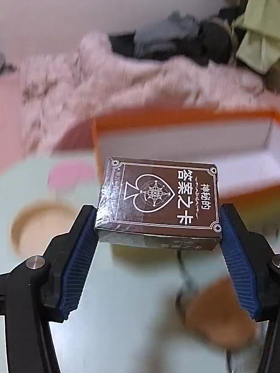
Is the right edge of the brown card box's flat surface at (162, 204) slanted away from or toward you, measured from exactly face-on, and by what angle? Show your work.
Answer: Normal (right, down, forward): (-0.10, -0.51, -0.85)
Result: toward by 2 degrees
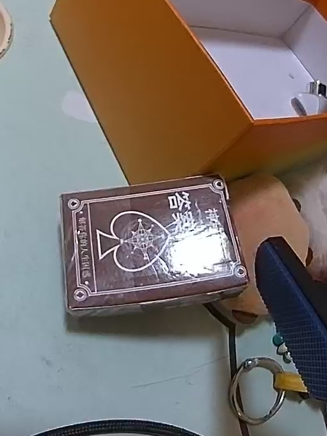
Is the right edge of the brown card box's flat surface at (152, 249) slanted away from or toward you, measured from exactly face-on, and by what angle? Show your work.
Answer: Normal (right, down, forward): (0.09, -0.37, -0.93)
Result: away by 4 degrees
